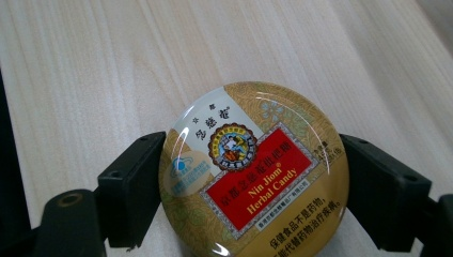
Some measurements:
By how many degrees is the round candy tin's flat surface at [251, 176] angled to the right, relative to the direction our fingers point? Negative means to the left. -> -2
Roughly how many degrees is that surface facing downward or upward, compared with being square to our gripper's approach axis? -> 30 deg up.
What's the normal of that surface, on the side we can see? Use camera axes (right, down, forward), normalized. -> x=-0.02, y=-0.21, z=-0.98
